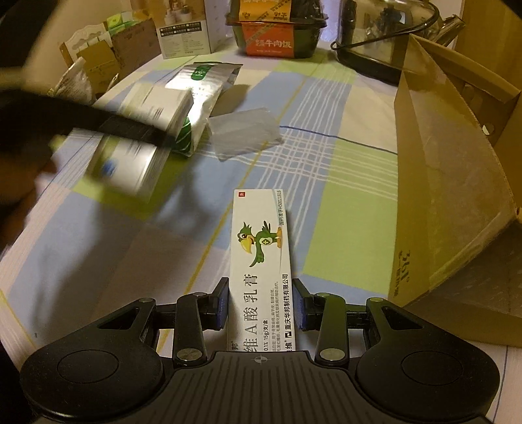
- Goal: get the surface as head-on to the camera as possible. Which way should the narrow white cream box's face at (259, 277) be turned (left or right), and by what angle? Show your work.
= Normal (right, down, forward): x=-0.02, y=-0.60, z=-0.80
Result: turn it 1° right
